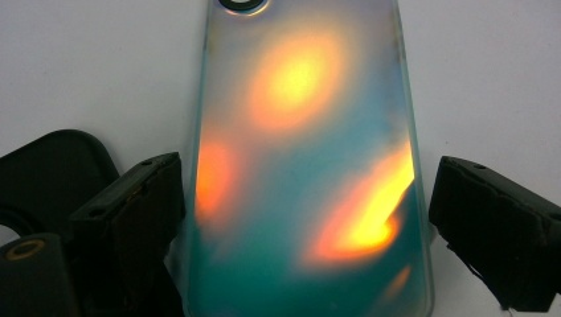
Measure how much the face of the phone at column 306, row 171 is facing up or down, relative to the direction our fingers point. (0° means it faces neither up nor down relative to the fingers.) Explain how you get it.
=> Normal (right, down, forward): x=0.02, y=-0.28, z=-0.96
Fingers: x=0.00, y=-0.32, z=0.95
Result: up by 34°
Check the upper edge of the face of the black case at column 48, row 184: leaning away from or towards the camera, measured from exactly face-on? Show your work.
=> Normal (right, down, forward): x=0.03, y=-0.28, z=-0.96
Result: away
